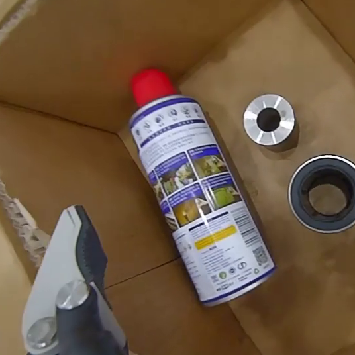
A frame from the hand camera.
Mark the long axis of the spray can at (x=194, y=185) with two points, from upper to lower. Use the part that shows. (x=144, y=69) and (x=241, y=295)
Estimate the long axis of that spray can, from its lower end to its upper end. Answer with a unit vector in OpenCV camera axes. x=-0.36, y=-0.90, z=0.26
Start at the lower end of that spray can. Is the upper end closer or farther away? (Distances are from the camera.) Farther away.
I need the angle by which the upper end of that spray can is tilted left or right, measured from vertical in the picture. 23 degrees left.
